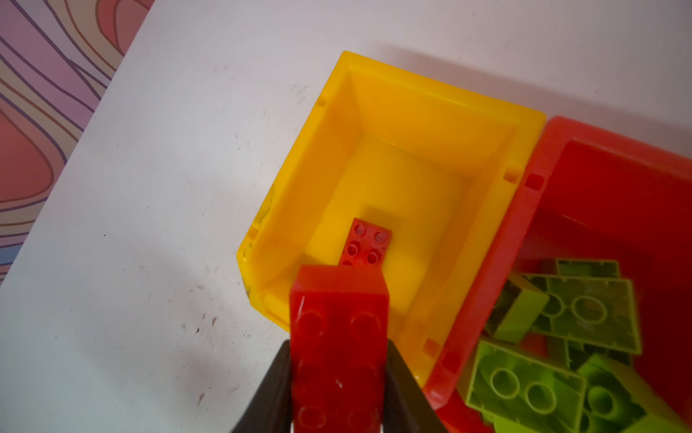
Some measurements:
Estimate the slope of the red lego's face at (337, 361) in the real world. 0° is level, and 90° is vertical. 22 deg
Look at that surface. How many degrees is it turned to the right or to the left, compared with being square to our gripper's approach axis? 1 deg to the left
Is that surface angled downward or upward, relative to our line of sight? downward
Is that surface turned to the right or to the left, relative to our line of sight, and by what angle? 0 deg
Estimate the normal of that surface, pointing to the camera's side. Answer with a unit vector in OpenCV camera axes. [0.03, 0.13, -0.99]
